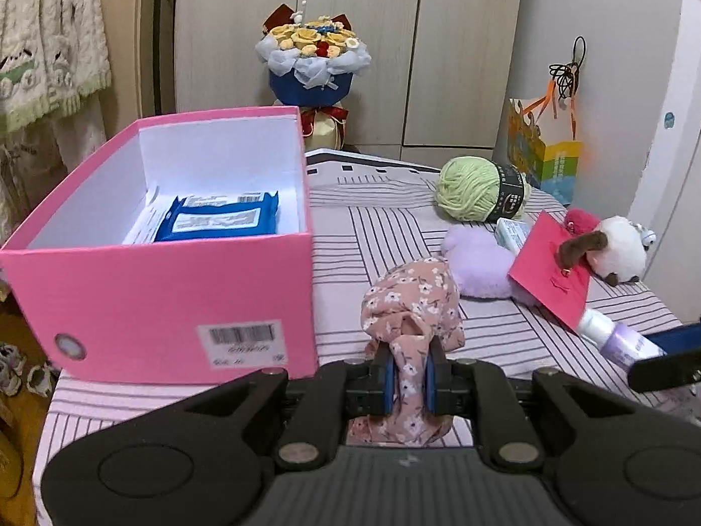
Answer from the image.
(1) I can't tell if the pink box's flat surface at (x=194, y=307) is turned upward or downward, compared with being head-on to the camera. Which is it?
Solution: downward
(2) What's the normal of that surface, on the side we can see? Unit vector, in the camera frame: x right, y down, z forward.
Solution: (0.15, 0.60, -0.79)
